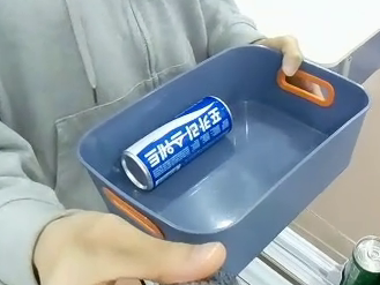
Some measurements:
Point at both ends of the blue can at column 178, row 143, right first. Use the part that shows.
column 229, row 109 and column 128, row 178
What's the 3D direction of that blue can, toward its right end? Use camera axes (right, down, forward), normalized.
(0.72, -0.50, 0.49)
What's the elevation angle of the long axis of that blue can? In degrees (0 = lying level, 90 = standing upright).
5 degrees
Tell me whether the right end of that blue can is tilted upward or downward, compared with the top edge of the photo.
Up
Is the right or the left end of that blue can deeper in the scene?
Right
